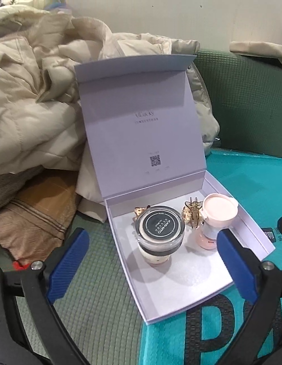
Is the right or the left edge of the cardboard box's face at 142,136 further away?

The right edge

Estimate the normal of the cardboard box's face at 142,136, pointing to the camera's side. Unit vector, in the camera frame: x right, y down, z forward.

x=0.23, y=0.16, z=-0.96

